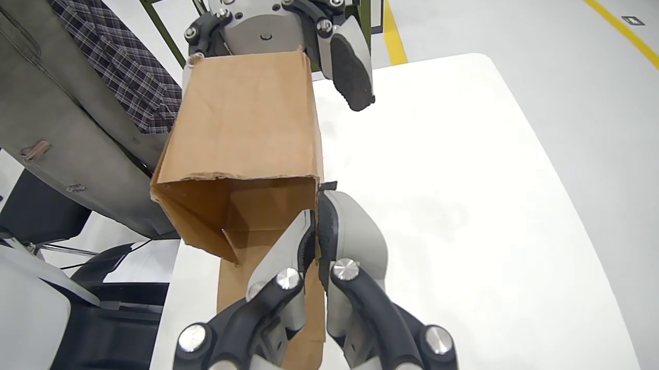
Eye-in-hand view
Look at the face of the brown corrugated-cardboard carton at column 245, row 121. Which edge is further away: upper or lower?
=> upper
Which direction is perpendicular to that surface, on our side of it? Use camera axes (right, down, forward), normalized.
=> x=-0.02, y=-0.43, z=-0.90
